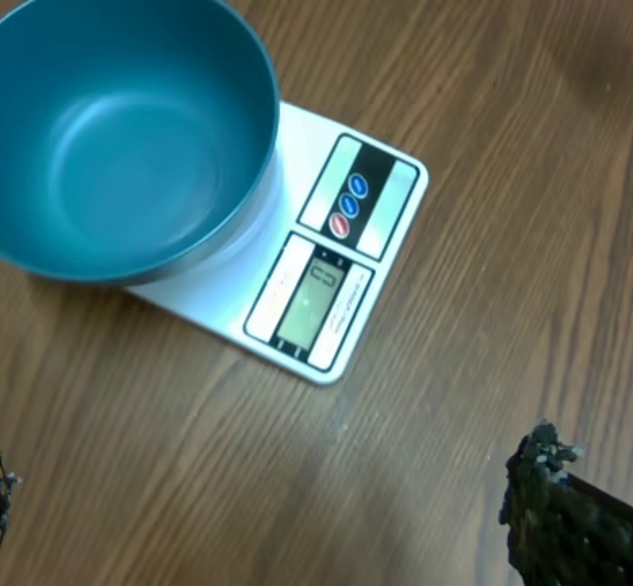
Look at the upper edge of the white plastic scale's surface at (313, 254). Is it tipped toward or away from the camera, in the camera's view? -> away
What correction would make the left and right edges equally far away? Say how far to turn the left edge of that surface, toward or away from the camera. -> turn it away from the camera by 7 deg
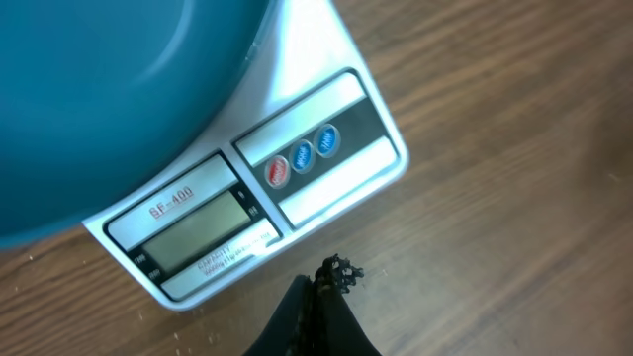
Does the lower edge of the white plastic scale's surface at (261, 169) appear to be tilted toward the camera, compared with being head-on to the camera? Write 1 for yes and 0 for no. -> 0
